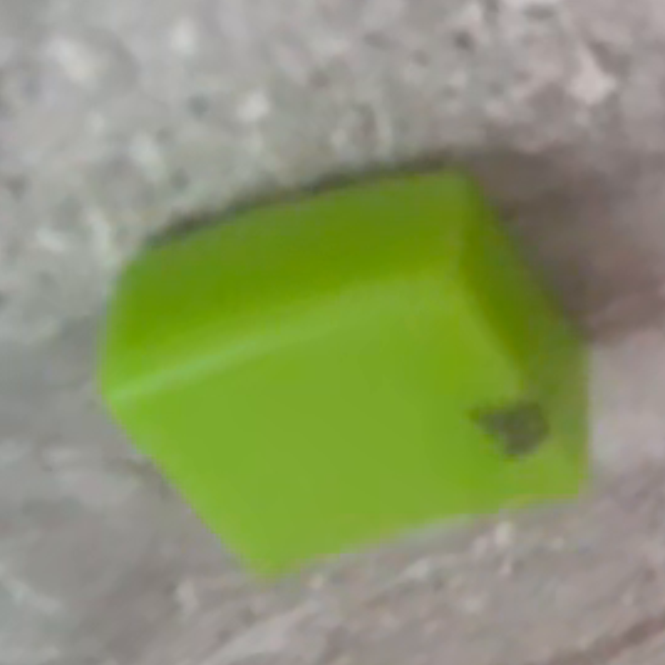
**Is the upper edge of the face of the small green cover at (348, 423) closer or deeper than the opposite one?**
Closer.

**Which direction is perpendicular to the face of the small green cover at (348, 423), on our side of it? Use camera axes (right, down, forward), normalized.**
(-0.08, 0.77, -0.63)

